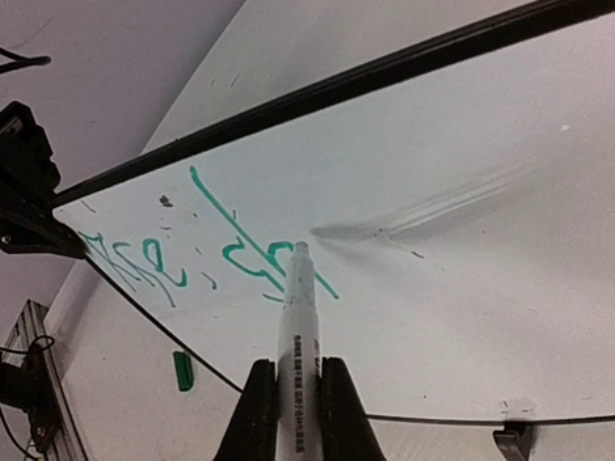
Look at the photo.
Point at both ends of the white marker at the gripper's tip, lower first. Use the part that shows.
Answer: (298, 460) and (301, 242)
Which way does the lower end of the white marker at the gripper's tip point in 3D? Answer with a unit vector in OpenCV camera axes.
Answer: (0.01, 0.40, -0.92)
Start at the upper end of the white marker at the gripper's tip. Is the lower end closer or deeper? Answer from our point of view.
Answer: closer
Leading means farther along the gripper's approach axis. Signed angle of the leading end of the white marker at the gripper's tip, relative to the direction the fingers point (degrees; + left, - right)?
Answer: 0
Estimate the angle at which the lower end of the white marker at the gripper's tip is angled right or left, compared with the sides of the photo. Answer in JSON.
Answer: {"direction": "left", "degrees": 1}
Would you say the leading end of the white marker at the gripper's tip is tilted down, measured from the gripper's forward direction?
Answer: yes
